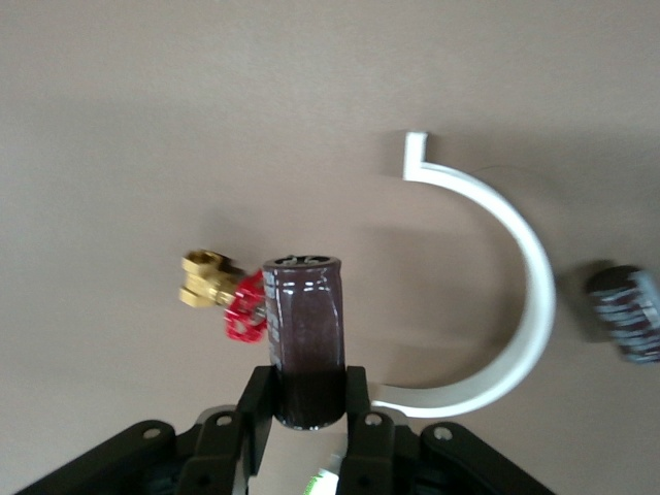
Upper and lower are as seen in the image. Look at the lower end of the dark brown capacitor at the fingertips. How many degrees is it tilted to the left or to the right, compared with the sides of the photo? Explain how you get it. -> Ends: lower (318,428); upper (296,255)
Result: right by 7 deg
